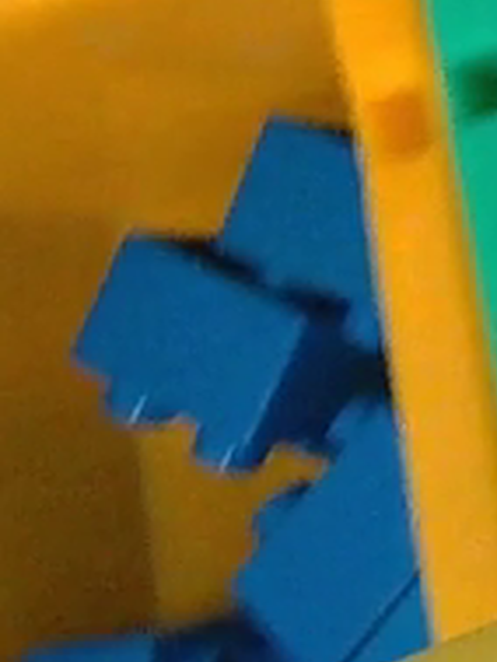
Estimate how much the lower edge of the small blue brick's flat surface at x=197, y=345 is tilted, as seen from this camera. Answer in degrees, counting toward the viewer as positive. -2
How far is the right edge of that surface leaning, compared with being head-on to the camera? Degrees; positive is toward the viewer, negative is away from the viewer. 43
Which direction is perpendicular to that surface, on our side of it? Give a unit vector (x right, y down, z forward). (-0.66, 0.03, -0.75)
